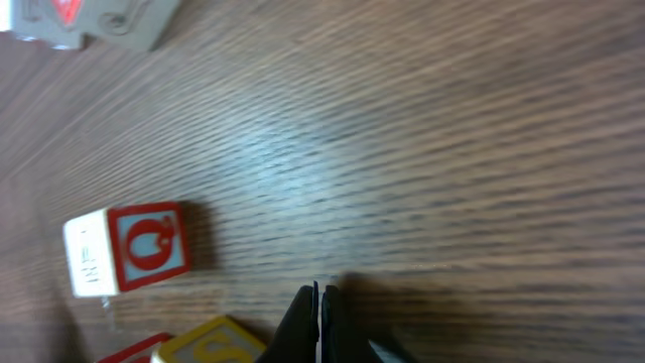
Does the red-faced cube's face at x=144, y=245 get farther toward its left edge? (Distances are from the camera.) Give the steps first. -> Normal (right, down, forward): x=0.83, y=-0.19, z=-0.52
Result: nope
